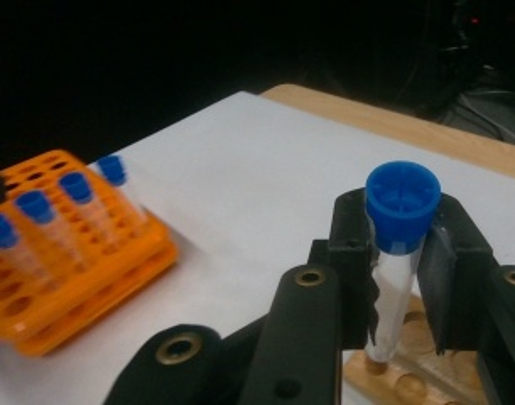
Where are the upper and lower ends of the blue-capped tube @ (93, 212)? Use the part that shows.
(69, 173) and (116, 250)

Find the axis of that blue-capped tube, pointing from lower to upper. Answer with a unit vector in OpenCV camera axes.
x=-0.08, y=-0.68, z=-0.73

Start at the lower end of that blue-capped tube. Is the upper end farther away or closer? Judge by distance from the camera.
closer

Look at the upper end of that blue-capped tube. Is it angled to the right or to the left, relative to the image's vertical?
to the left

